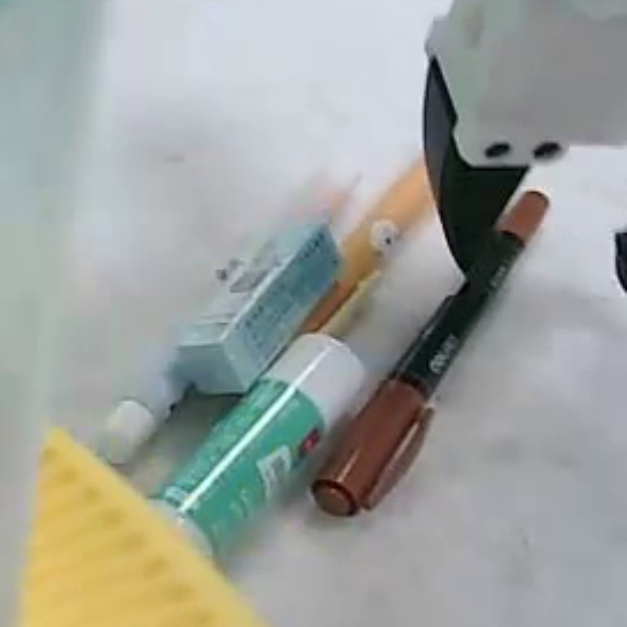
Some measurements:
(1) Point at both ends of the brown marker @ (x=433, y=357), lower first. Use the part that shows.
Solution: (x=333, y=516) and (x=537, y=192)
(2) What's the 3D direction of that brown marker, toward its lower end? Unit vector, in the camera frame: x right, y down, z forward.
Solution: x=-0.42, y=0.59, z=-0.68
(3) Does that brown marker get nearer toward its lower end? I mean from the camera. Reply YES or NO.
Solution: YES
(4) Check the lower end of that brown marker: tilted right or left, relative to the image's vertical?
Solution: Left.
